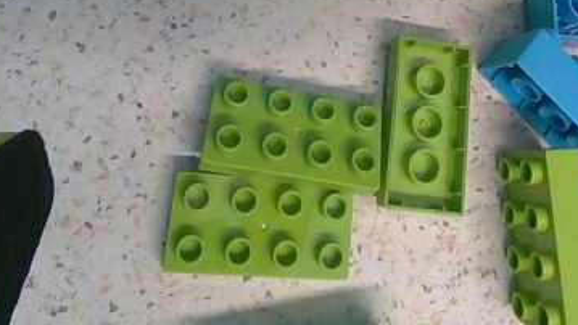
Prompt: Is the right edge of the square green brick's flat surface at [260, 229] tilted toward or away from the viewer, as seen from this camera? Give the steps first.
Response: Normal (right, down, forward): (0.19, 0.01, -0.98)
Result: away

